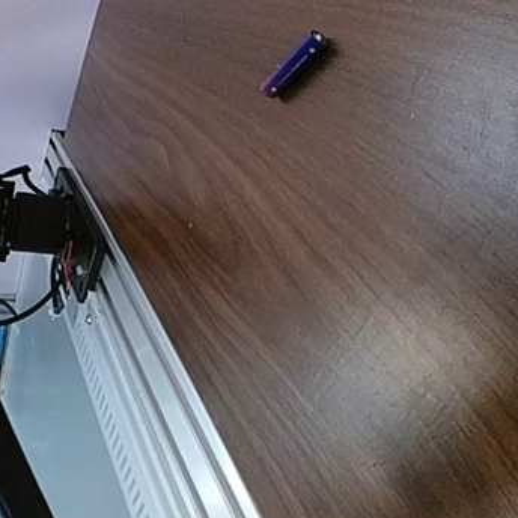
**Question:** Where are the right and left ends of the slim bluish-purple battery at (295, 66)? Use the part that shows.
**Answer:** (324, 37) and (265, 95)

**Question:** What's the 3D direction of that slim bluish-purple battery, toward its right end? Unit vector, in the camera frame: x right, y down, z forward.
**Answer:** [0.62, -0.41, -0.67]

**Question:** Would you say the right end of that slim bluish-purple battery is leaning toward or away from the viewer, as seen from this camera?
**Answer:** Toward.

